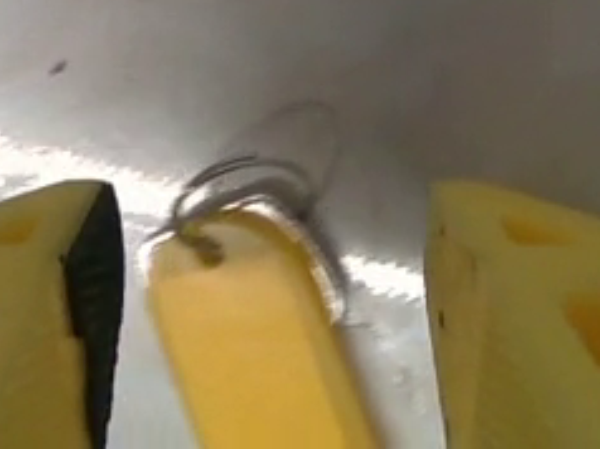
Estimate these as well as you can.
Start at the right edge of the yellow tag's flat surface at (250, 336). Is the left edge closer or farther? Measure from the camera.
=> Farther
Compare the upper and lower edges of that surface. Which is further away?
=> Lower
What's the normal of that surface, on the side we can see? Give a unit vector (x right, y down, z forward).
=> x=-0.21, y=0.38, z=-0.90
